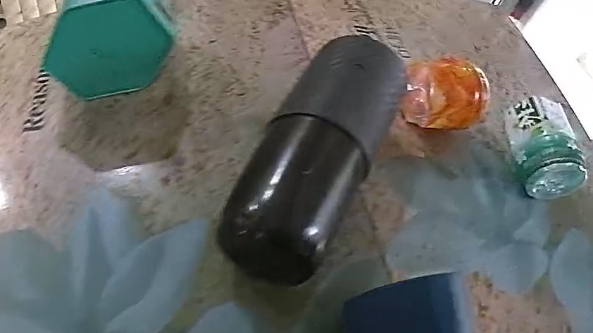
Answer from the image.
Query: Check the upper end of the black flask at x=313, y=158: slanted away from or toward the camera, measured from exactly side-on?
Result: away
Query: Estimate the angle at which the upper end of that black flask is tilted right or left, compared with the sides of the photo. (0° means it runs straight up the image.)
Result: right by 29°
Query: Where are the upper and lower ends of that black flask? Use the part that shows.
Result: x=383, y=43 and x=251, y=277
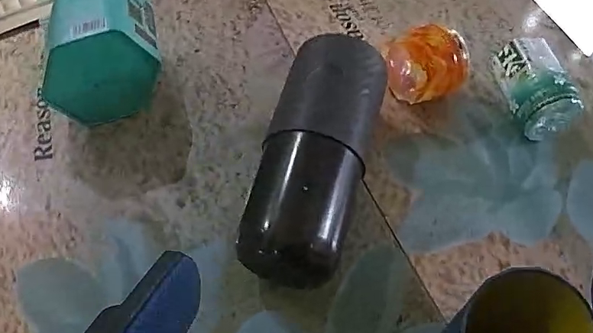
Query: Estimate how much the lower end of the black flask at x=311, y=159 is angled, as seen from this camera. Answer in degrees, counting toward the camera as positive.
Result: 27
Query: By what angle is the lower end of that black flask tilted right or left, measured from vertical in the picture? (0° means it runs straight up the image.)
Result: left by 14°
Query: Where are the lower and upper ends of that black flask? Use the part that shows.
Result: x=283, y=285 and x=344, y=34
